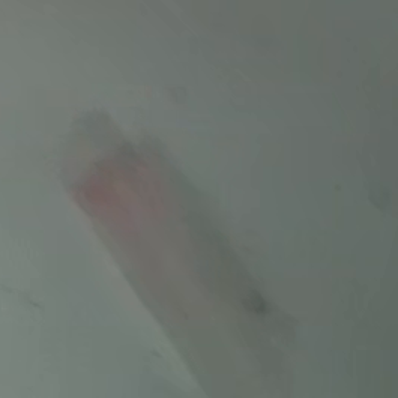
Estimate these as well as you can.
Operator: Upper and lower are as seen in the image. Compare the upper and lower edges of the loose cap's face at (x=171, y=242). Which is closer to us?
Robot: The upper edge
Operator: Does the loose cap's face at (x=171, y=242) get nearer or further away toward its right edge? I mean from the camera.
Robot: Further away
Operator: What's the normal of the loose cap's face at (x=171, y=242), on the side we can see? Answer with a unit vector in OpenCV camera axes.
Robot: x=0.61, y=0.12, z=-0.78
